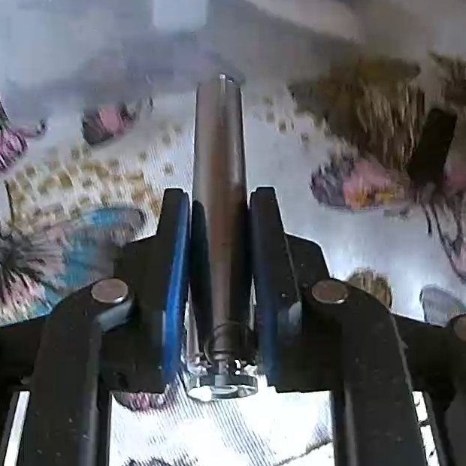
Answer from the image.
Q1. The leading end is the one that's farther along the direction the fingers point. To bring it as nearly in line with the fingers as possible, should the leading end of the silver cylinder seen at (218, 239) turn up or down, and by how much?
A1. turn it down by 26°

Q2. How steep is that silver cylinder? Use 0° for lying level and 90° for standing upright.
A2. 4°

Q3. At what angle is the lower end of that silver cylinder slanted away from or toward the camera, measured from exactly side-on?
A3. toward the camera by 34°

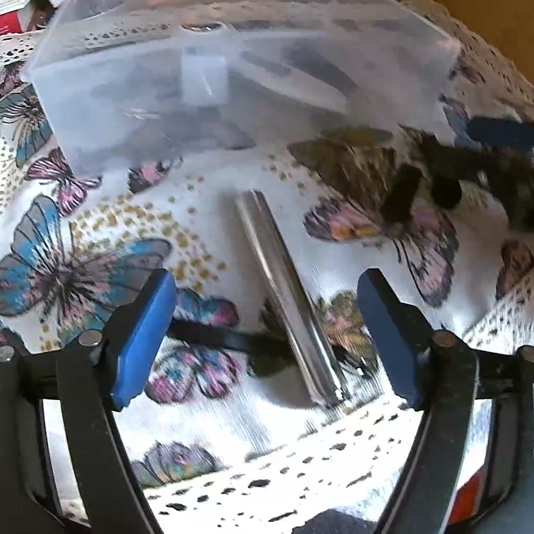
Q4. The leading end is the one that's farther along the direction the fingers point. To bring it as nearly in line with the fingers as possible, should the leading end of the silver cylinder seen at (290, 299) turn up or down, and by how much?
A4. turn it down by 34°

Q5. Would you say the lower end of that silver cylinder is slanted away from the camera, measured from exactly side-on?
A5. no

